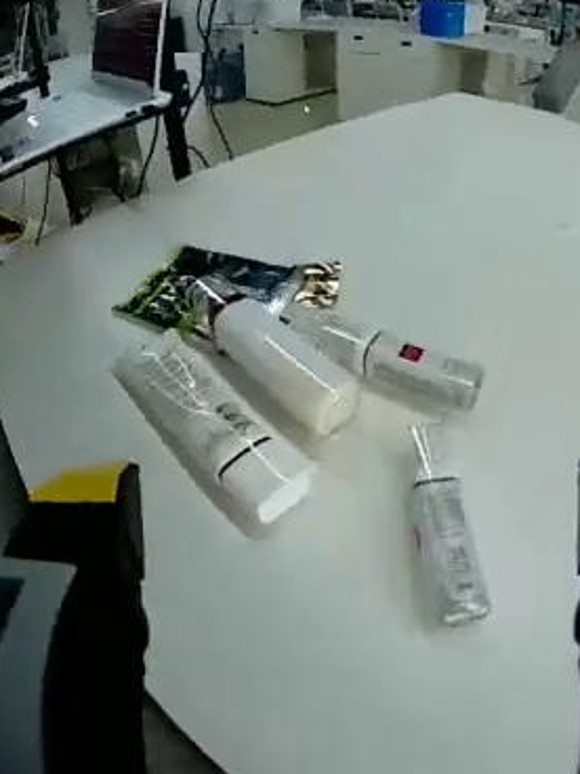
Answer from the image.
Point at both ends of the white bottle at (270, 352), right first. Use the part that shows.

(349, 420) and (195, 281)

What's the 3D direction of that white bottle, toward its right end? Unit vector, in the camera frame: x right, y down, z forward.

[0.62, 0.57, -0.53]

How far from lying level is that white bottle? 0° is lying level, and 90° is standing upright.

1 deg.

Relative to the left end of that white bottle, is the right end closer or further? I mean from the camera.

Closer.

